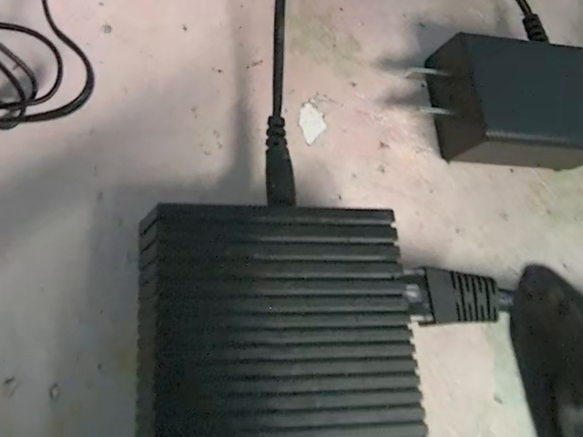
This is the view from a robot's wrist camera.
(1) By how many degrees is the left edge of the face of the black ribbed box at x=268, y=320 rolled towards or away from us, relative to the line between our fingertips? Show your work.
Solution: Normal (right, down, forward): x=0.34, y=-0.17, z=-0.93
Line between the fingertips: x=0.99, y=-0.03, z=0.14
Result: 12° towards us
